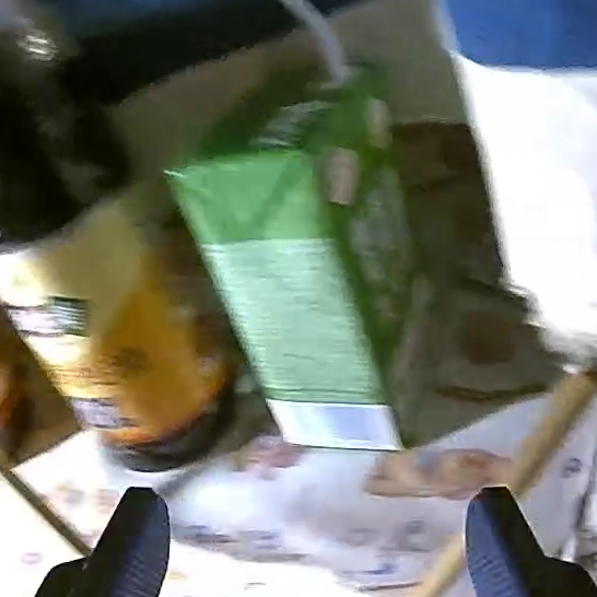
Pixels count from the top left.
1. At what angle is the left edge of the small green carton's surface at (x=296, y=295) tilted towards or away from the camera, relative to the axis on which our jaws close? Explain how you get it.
Normal (right, down, forward): [-0.31, 0.61, -0.73]
Line between the fingertips: [1.00, 0.00, -0.03]
Result: away by 17°
